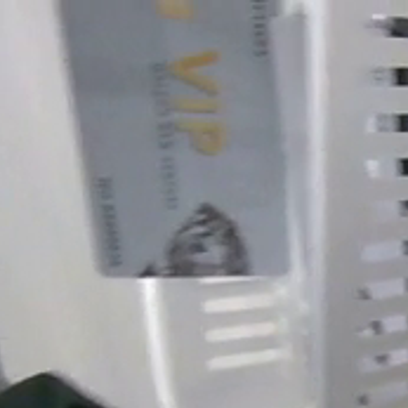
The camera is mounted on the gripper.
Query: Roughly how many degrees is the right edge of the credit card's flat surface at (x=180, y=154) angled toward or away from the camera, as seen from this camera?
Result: 7 degrees away from the camera
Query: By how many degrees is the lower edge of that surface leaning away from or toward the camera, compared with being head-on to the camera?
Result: 13 degrees away from the camera
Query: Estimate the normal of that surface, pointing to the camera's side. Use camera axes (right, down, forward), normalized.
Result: x=0.14, y=0.27, z=-0.95
